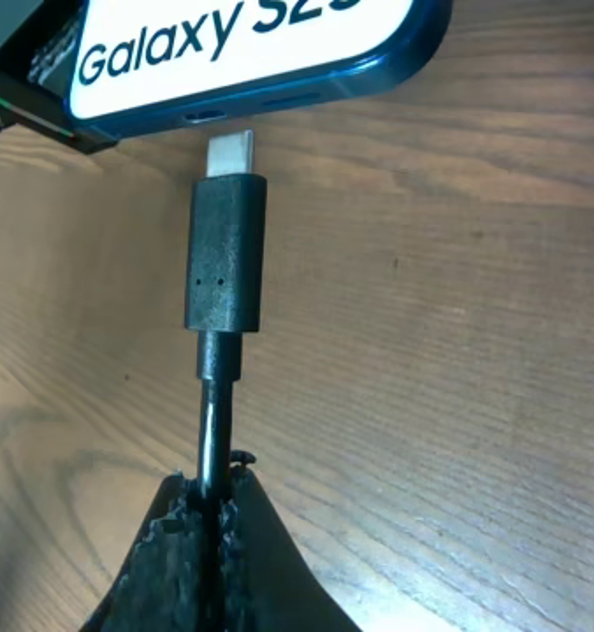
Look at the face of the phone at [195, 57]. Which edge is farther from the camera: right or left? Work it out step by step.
Normal (right, down, forward): x=-0.45, y=-0.14, z=-0.88
Result: Left
